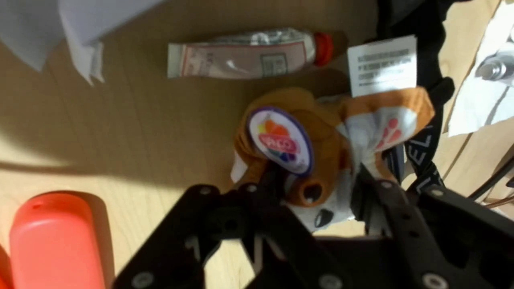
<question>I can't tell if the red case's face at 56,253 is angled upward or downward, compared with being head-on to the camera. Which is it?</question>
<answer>downward</answer>
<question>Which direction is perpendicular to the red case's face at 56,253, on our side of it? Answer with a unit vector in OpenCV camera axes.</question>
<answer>[0.40, 0.51, -0.76]</answer>
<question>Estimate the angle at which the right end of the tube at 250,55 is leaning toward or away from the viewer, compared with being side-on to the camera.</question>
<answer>22° away from the viewer</answer>
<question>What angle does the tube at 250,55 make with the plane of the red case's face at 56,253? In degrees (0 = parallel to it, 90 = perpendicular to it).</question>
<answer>1°</answer>
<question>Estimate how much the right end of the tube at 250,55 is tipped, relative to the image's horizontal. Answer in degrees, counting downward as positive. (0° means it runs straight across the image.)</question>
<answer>-7</answer>
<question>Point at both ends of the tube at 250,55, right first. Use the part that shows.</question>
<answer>335,45 and 165,66</answer>
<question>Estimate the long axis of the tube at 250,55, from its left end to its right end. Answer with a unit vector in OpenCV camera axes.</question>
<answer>[0.92, -0.21, 0.32]</answer>
